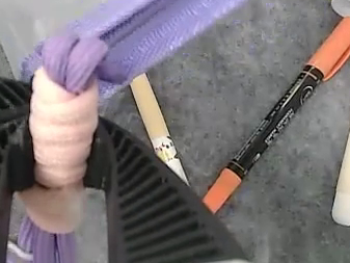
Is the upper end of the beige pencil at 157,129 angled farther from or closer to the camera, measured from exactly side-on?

farther

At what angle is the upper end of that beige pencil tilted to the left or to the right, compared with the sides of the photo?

23 degrees left

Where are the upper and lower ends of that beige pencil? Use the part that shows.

134,77 and 180,183

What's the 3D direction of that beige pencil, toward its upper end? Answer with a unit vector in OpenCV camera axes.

(-0.39, -0.90, 0.17)

